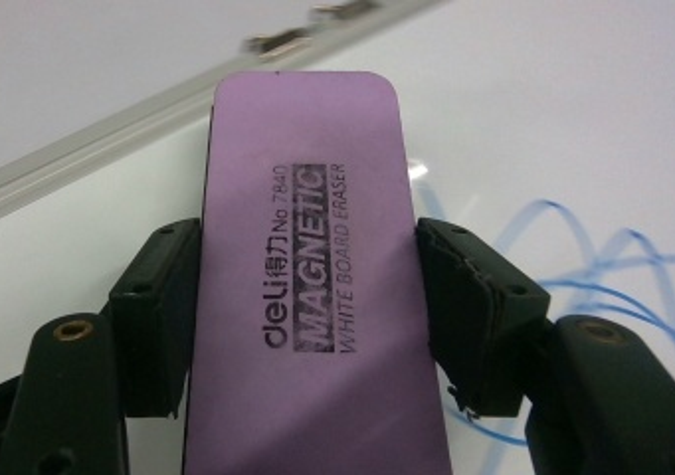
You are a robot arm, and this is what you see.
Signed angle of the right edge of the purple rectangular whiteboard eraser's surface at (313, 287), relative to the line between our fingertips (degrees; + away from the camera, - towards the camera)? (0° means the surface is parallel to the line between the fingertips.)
0

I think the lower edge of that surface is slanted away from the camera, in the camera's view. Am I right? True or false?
false

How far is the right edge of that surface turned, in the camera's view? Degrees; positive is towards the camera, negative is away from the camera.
-6

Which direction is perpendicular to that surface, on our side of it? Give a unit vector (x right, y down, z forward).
[0.15, -0.40, -0.91]

